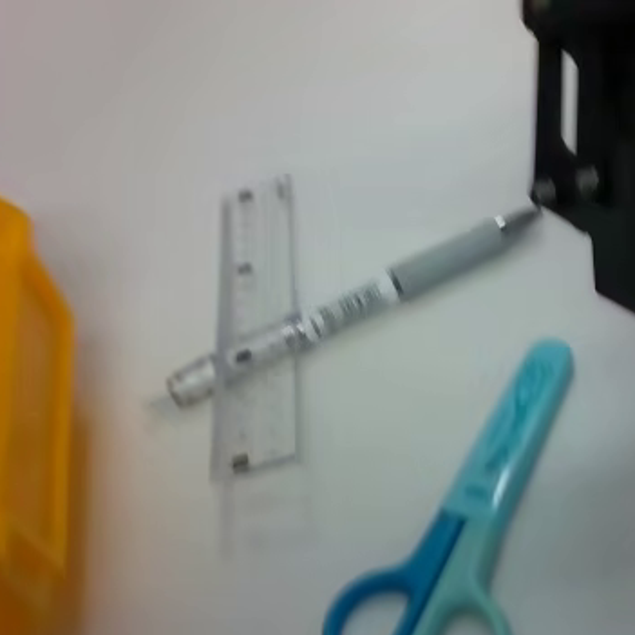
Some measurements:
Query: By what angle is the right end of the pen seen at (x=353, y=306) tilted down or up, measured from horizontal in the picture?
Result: 26 degrees up
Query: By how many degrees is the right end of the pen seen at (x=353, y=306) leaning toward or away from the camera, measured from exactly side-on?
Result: 5 degrees away from the camera
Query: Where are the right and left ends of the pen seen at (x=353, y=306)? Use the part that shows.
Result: (x=541, y=216) and (x=170, y=394)
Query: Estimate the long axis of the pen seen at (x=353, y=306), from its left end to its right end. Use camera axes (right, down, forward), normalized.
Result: [0.90, -0.43, 0.05]
